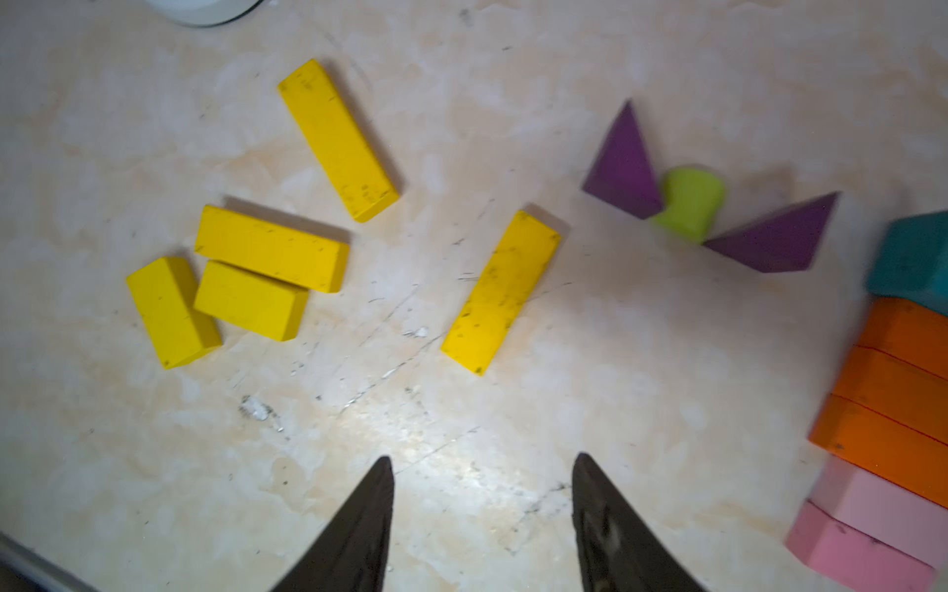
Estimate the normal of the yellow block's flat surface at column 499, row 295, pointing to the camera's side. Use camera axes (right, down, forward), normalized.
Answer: x=-0.03, y=-0.01, z=-1.00
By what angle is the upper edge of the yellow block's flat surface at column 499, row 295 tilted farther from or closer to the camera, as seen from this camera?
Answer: 1° farther from the camera
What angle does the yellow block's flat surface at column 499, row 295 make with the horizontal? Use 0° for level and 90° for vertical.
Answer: 1°
